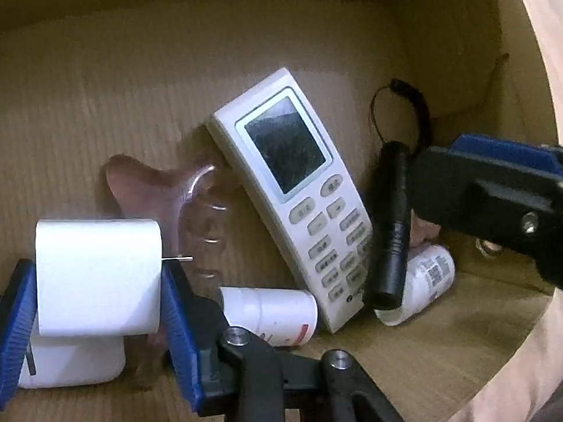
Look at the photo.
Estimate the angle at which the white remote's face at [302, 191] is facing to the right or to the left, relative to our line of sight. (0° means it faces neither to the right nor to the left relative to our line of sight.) 30° to the right
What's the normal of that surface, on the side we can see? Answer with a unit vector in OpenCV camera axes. x=0.44, y=0.04, z=-0.90
